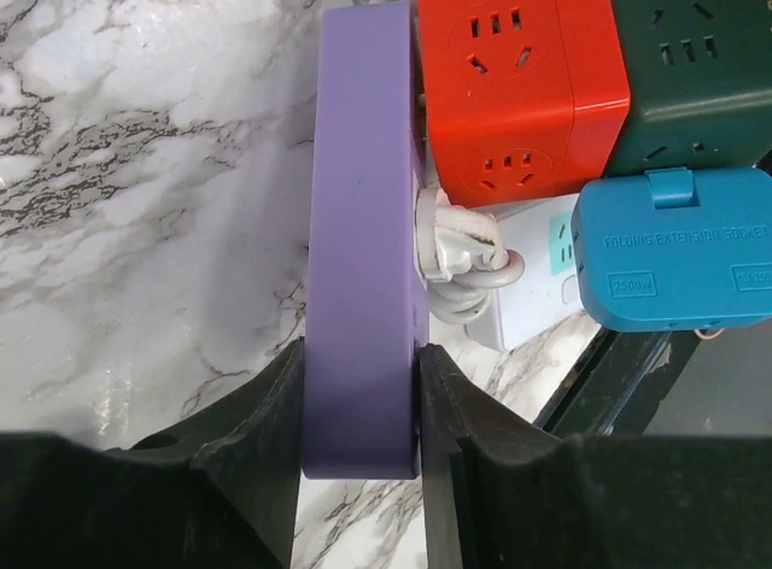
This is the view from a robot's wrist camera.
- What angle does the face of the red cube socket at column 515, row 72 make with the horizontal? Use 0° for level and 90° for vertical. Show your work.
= Normal (right, down, forward): (-0.11, -0.23, -0.97)
Up: (0.55, 0.21, -0.81)
Result: 48 degrees
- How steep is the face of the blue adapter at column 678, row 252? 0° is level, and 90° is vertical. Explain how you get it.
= Normal (right, down, forward): (-0.17, -0.31, -0.94)
Up: (0.55, 0.21, -0.81)
Result: 53 degrees
